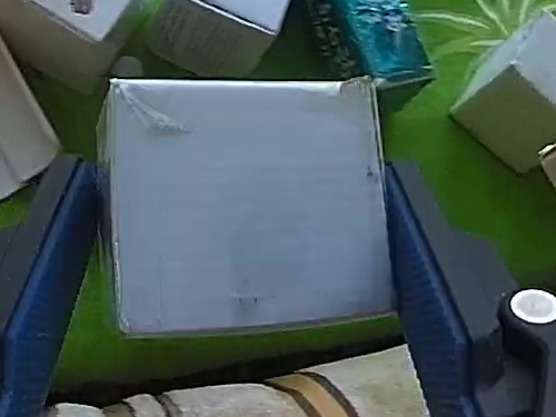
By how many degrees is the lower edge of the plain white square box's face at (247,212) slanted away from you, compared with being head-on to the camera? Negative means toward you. -5
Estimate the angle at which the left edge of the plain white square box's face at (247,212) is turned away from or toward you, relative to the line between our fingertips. 12° toward.
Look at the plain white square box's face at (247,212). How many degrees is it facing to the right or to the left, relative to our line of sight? 14° right.
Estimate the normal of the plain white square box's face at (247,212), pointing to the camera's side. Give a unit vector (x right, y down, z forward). [0.28, -0.09, -0.96]
